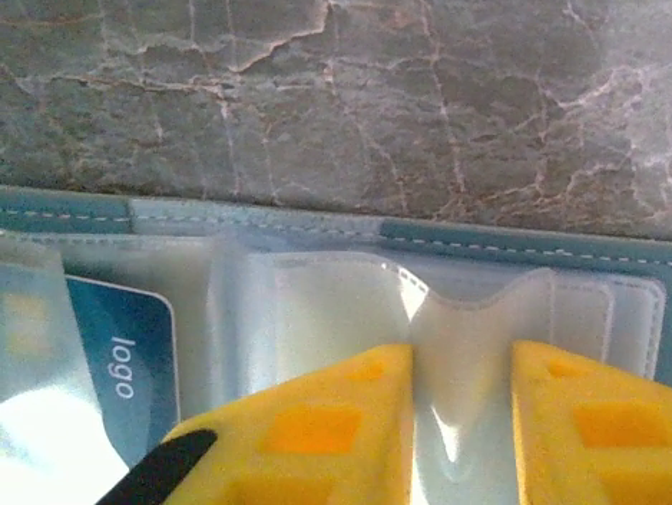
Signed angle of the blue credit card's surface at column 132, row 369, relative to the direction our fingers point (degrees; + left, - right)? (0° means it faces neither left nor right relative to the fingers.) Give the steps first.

Normal (right, down, forward): [-0.15, 0.32, -0.94]
Fingers: [0.19, -0.58, 0.79]
Result: -4

